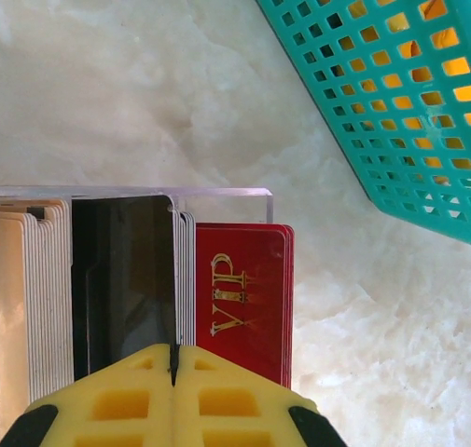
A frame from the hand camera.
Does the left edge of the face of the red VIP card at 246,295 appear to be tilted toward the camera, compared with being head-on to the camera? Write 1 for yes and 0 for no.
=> 0
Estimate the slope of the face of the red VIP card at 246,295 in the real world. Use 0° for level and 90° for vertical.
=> 46 degrees.
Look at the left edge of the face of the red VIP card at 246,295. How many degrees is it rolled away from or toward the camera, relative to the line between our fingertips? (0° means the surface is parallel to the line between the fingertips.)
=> Away by 23 degrees.
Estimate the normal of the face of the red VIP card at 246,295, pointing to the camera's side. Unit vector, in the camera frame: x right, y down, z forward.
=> [-0.23, 0.01, -0.97]
